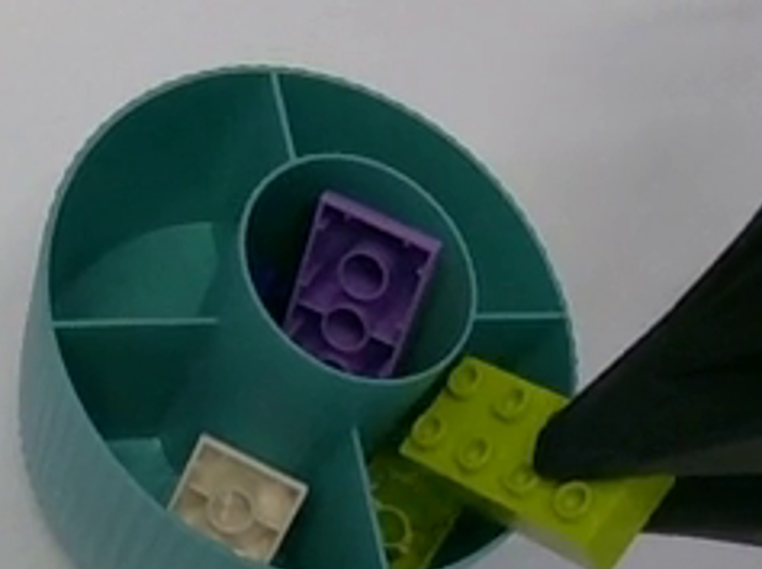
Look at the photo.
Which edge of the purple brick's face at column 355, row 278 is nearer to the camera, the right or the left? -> the right edge
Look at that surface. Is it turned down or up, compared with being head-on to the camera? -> down
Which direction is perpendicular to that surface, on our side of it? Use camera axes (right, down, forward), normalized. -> x=-0.25, y=0.35, z=-0.91
